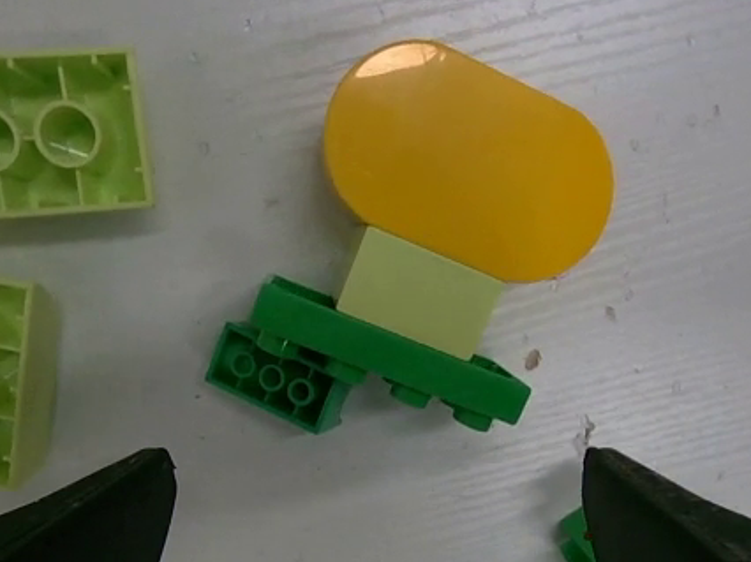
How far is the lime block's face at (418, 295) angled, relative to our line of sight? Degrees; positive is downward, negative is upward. 6
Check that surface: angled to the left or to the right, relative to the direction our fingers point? right
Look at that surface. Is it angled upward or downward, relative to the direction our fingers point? up
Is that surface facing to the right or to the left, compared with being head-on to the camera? right
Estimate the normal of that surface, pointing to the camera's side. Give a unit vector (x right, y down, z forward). (0.09, 0.08, -0.99)
